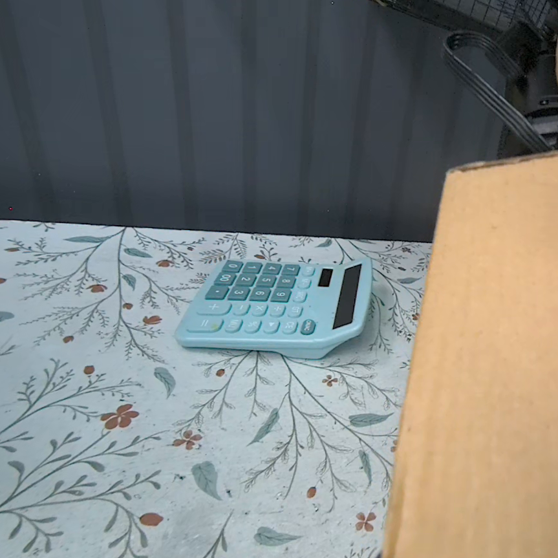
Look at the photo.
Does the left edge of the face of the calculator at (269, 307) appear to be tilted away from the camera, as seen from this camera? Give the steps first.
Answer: Normal (right, down, forward): (-0.09, -0.84, -0.54)
Result: Yes
